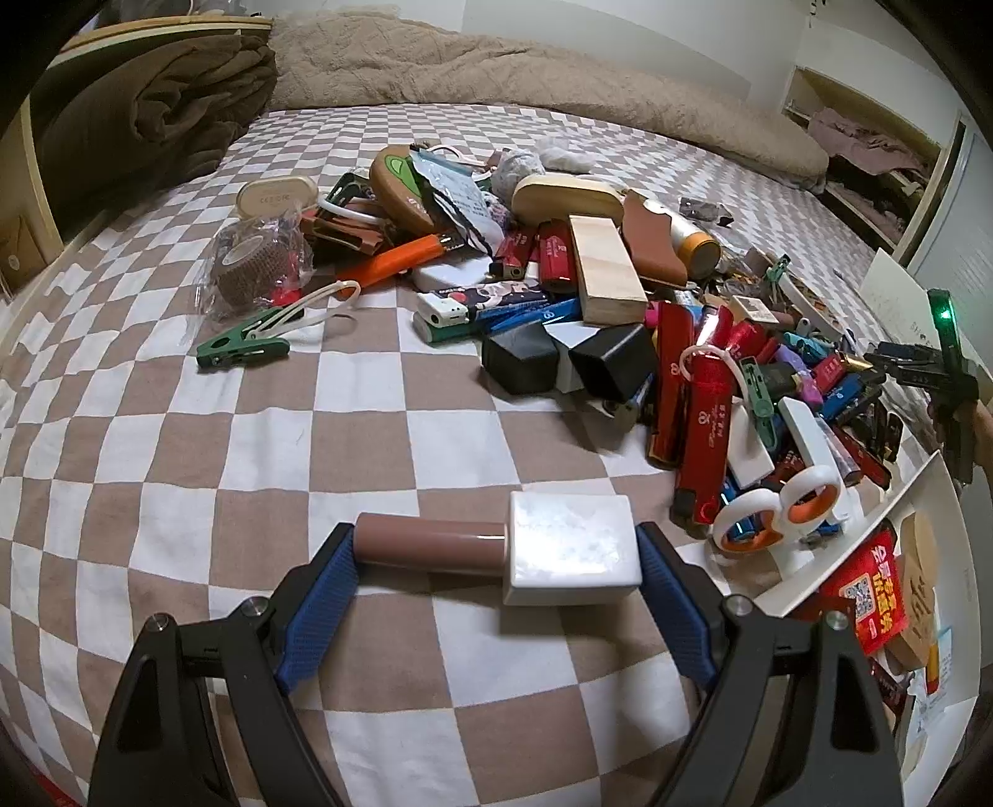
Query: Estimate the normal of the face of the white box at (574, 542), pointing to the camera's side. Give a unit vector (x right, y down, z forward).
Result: [0.08, -0.70, -0.71]
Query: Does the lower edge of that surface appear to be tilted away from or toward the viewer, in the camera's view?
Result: toward
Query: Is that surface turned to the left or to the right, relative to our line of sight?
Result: right
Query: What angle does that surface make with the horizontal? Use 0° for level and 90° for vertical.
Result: 7 degrees
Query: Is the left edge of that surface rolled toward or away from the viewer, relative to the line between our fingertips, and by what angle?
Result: toward by 4 degrees
